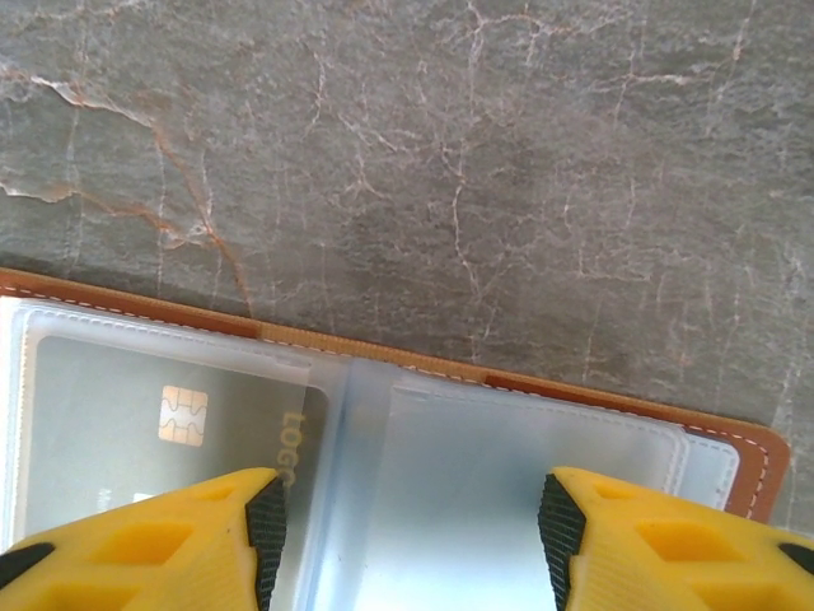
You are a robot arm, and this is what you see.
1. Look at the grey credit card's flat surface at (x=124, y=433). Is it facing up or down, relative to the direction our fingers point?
up
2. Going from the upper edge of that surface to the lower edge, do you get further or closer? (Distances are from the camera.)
further
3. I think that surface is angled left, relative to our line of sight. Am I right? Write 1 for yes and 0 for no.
1
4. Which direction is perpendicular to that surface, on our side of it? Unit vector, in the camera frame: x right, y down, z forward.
(-0.08, 0.14, -0.99)
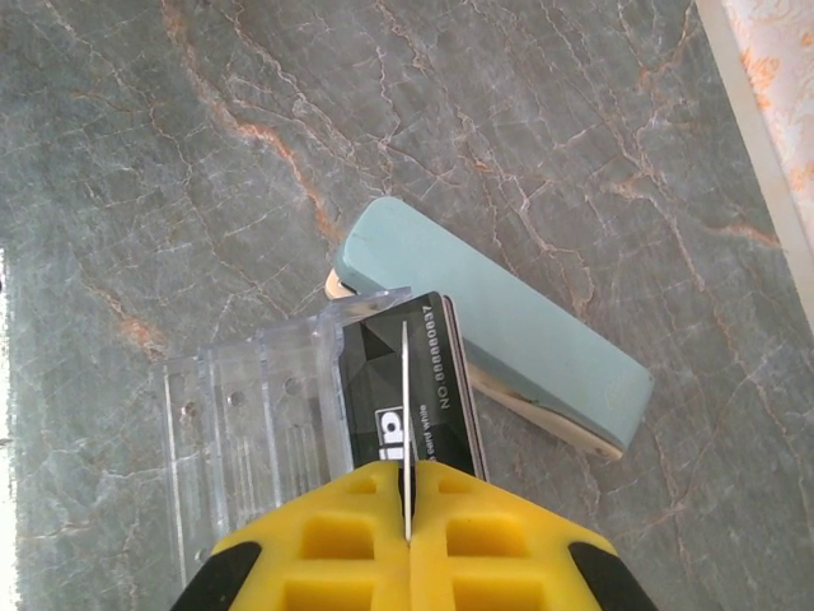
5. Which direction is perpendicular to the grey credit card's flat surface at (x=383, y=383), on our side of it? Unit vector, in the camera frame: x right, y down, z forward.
(-0.67, 0.02, -0.74)
